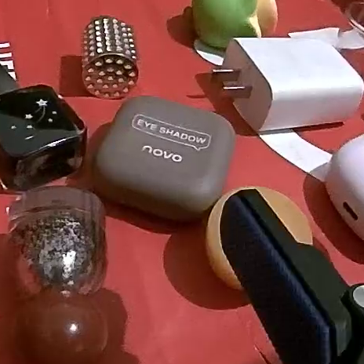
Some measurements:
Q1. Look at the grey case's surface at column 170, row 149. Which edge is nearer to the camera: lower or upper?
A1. The lower edge

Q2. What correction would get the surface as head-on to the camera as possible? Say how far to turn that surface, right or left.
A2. Turn it left by 12°

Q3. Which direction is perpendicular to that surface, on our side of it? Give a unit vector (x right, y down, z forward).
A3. (0.19, -0.58, -0.79)

